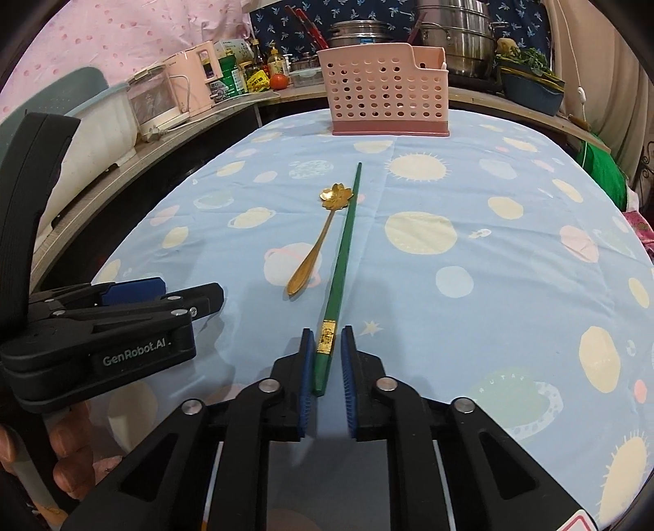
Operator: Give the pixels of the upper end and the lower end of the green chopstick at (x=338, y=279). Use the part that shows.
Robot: (x=360, y=162) and (x=315, y=395)
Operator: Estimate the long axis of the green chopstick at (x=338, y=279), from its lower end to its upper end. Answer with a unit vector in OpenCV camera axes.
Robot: [0.17, -0.72, 0.67]
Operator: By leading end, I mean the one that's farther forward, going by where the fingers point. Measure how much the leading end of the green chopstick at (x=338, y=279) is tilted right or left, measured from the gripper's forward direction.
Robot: 12° right
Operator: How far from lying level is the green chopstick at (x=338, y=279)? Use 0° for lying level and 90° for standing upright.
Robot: 1°
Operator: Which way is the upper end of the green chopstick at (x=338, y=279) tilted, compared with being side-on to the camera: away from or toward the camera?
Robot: Away from the camera
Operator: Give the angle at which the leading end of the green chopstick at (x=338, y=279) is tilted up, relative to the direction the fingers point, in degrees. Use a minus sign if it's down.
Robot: 34
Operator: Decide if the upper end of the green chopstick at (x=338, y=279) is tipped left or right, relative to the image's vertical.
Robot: Right
